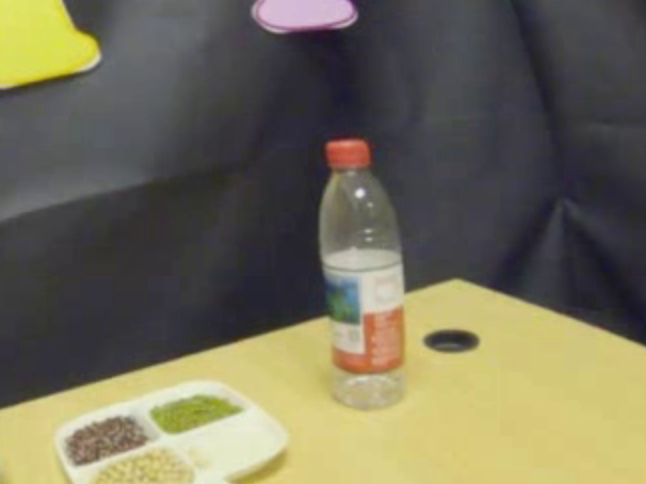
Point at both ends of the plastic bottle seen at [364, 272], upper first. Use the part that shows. [347, 138] and [369, 407]
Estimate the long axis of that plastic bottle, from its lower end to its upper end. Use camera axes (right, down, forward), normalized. x=-0.07, y=-0.99, z=-0.09
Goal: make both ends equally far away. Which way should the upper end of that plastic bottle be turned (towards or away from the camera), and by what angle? Turn it away from the camera by 9°.
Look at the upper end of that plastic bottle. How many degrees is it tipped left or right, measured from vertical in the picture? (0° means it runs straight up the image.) Left by 5°.
